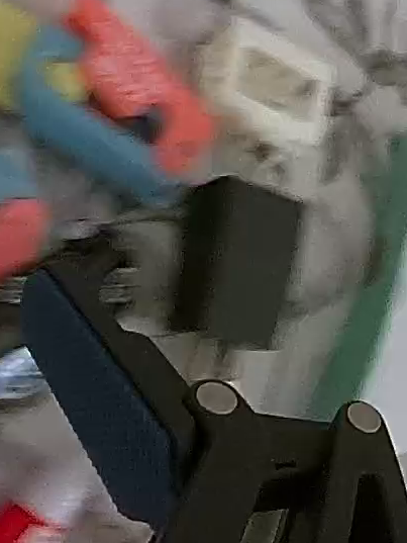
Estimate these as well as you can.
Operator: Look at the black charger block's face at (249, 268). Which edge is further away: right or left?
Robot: Right
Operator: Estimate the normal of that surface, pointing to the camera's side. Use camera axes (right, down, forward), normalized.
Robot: (0.52, 0.00, -0.85)
